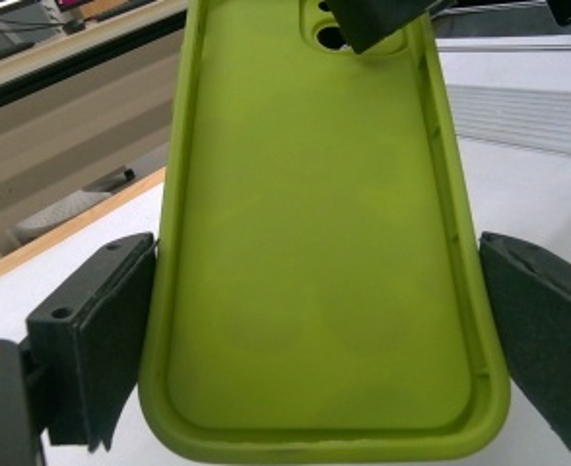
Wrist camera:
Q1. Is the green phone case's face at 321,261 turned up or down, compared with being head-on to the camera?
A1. up

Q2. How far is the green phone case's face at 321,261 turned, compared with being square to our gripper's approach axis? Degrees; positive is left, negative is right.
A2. -1

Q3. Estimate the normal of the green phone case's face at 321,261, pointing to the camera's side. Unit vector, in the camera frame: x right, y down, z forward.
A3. (0.04, -0.39, -0.92)

